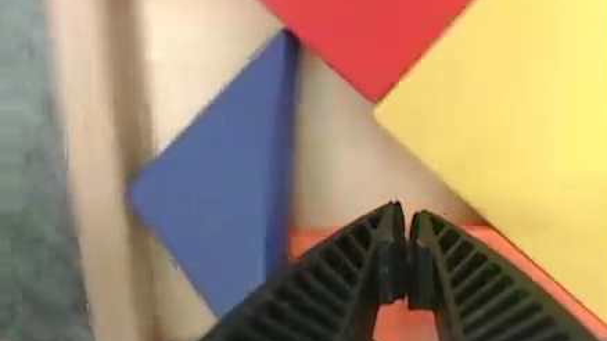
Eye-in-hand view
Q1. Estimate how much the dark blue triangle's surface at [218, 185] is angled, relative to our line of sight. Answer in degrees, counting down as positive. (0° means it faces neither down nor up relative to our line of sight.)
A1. 7

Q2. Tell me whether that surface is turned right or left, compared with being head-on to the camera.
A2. Left

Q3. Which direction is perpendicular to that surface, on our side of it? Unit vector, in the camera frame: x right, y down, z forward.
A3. [-0.31, 0.09, -0.94]

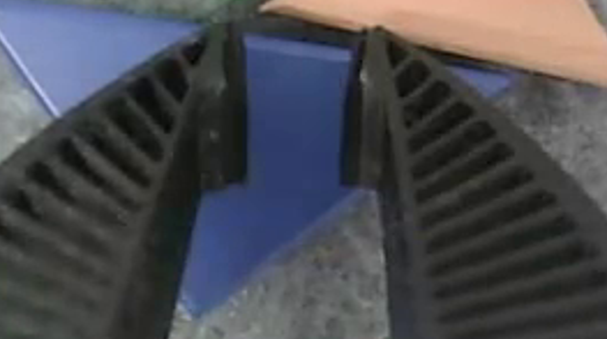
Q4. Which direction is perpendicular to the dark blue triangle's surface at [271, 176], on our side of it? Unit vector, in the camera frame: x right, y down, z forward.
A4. [0.06, 0.20, -0.98]

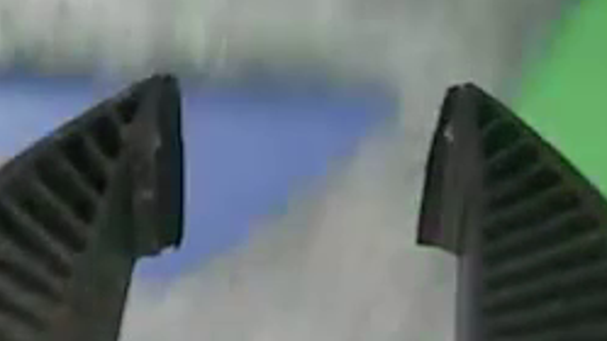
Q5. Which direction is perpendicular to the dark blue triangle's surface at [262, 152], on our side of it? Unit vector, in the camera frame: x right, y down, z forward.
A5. [0.03, 0.44, -0.90]

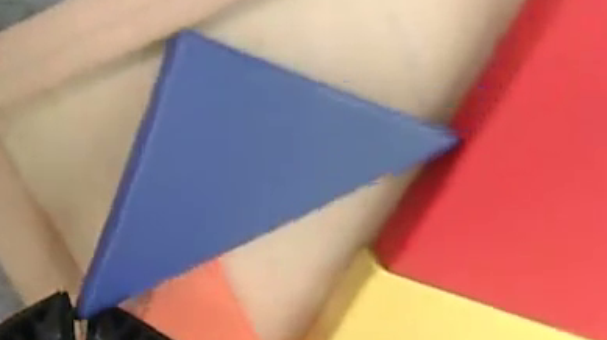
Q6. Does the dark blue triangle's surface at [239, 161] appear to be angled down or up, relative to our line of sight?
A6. Down

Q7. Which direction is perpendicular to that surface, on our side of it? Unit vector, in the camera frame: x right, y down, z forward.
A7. [0.22, 0.33, -0.92]

